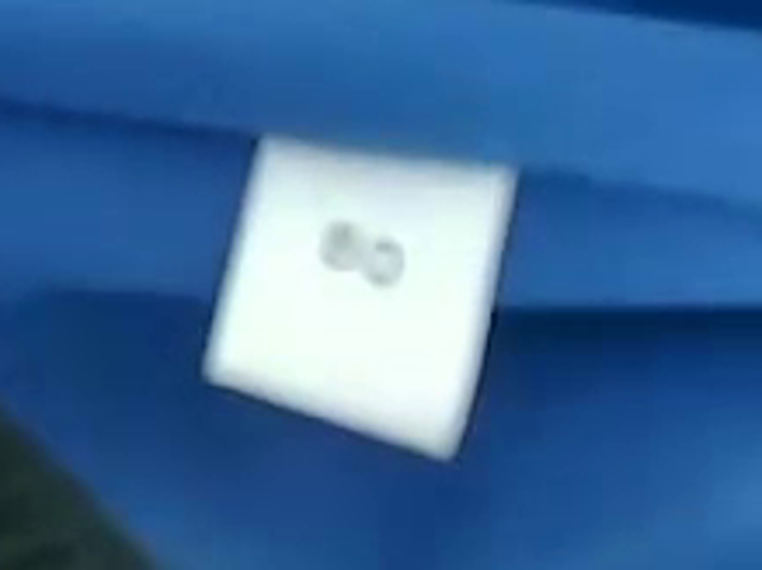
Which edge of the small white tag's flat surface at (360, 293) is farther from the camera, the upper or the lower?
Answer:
Lower.
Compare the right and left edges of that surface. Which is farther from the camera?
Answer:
Right.
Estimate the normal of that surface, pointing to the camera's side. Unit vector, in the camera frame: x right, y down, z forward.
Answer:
[0.18, 0.35, -0.92]
